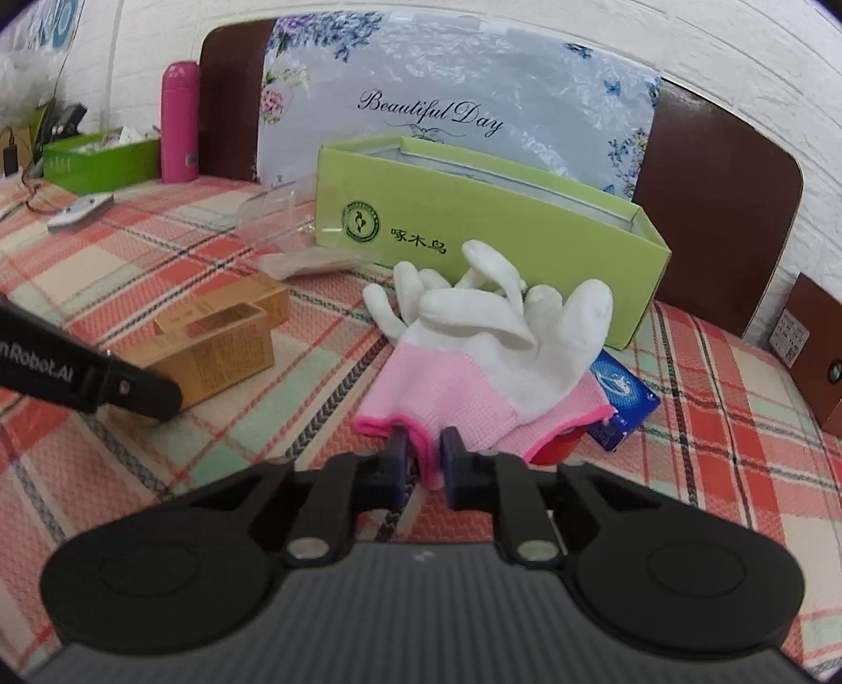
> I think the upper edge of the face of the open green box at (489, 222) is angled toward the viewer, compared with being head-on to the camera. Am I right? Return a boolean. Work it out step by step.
Normal (right, down, forward): [-0.38, 0.52, -0.77]
Result: True
